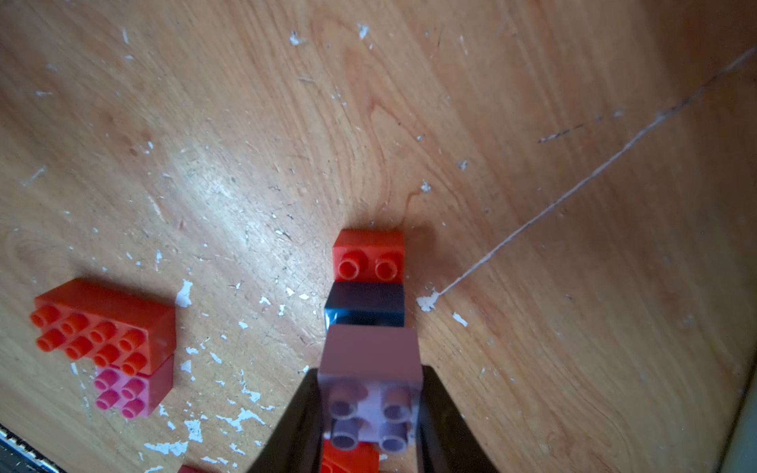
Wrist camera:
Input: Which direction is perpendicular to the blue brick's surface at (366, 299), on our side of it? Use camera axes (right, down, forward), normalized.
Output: (0.04, -0.87, -0.48)
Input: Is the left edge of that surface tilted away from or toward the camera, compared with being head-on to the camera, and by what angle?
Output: 1° toward the camera.
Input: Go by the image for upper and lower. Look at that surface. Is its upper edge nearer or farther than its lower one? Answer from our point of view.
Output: Farther.
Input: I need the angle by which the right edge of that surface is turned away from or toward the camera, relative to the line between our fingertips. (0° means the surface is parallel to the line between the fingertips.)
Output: 1° away from the camera.
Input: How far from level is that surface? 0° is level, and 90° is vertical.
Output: 83°.
